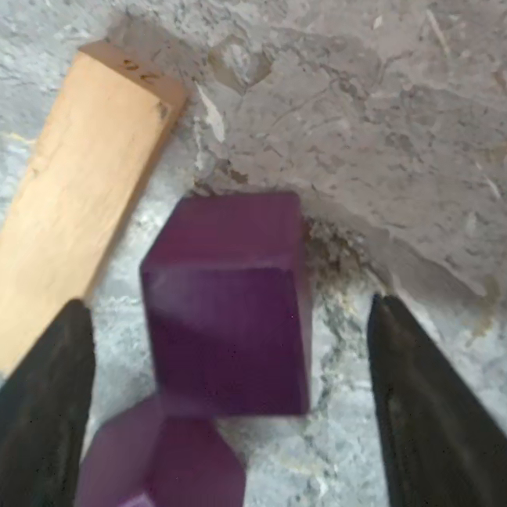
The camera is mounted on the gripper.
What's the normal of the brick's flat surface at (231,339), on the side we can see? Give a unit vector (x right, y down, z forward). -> [-0.13, 0.45, -0.88]
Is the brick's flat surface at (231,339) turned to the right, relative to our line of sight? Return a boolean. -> False
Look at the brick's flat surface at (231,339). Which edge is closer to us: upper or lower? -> Upper.
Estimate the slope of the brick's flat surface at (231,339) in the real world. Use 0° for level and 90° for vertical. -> 1°.
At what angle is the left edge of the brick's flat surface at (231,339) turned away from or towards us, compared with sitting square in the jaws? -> Away by 9°.
